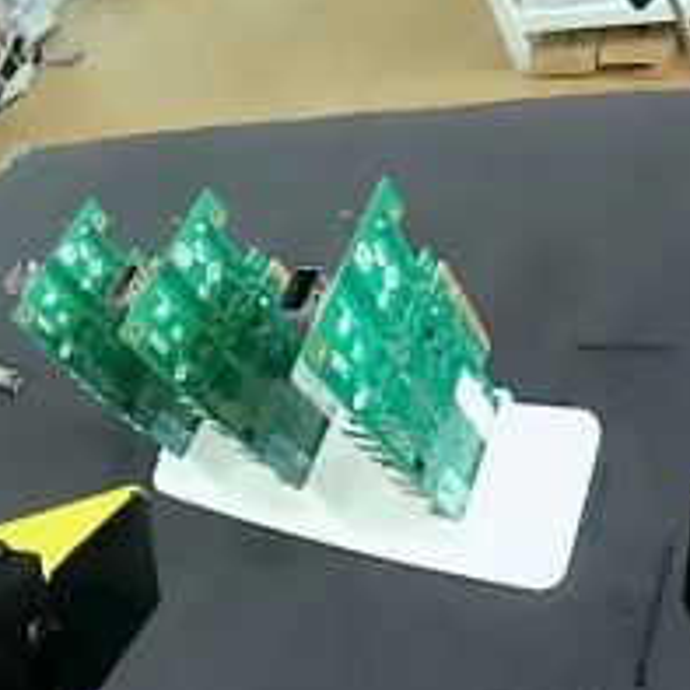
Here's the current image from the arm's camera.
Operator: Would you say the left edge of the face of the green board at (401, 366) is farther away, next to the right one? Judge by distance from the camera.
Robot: No
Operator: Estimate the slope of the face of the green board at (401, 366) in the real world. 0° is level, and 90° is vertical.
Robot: 90 deg
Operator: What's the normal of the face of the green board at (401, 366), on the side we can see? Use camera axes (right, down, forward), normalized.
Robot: (0.81, 0.07, -0.58)
